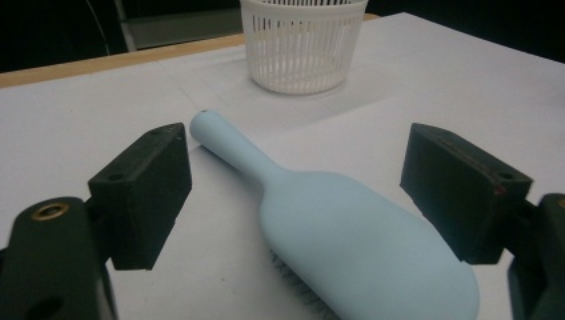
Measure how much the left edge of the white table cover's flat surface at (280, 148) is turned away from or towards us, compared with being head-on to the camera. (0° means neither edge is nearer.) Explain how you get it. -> Normal (right, down, forward): x=0.06, y=-0.75, z=-0.66
Result: Towards by 5 degrees
